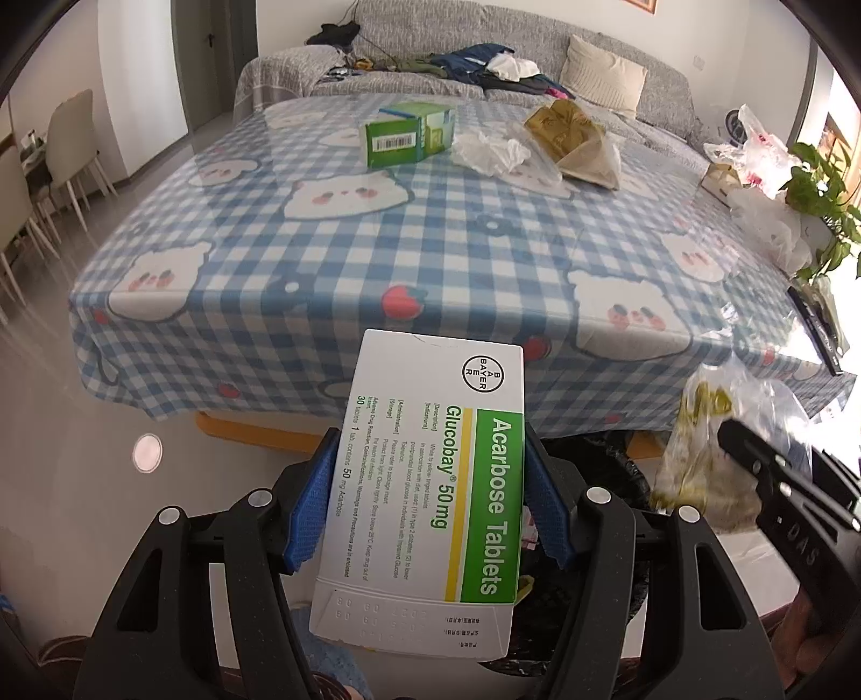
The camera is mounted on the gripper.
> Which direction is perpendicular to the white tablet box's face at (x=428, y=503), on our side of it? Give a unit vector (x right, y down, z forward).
[0.02, -0.54, -0.84]
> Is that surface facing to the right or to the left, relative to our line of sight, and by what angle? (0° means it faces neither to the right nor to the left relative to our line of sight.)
1 deg to the right.
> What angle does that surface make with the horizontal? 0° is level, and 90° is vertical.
4 deg.
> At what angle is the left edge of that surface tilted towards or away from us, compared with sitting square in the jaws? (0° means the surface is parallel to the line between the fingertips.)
0 deg.
